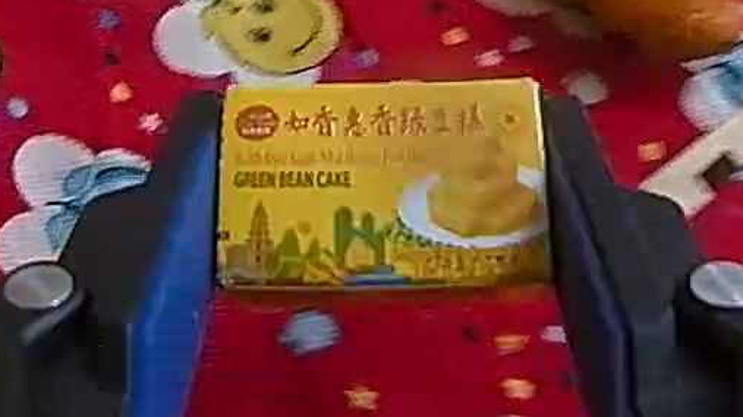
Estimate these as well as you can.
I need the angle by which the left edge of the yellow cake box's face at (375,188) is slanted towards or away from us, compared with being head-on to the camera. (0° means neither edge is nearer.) 1° away
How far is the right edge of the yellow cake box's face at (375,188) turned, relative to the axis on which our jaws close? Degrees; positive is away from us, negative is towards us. -1
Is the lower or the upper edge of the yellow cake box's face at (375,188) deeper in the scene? Upper
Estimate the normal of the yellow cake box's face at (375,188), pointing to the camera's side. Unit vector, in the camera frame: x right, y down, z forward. x=-0.03, y=-0.31, z=-0.95
